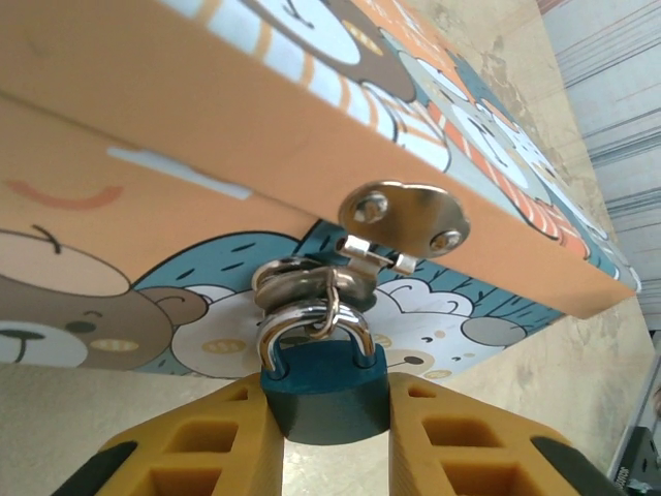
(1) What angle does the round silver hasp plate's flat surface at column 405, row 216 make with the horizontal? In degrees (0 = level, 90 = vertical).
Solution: 62°
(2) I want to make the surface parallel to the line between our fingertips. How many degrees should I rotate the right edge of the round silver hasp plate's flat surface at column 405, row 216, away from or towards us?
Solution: turn it towards us by 11°
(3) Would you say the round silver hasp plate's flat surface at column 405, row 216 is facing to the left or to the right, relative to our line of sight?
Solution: to the right
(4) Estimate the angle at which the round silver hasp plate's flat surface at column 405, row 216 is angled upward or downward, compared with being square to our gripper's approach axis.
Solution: downward by 21°
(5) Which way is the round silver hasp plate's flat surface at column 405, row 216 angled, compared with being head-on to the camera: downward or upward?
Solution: downward
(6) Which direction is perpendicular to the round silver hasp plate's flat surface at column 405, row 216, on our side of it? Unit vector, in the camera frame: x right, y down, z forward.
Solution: (0.18, 0.71, -0.68)
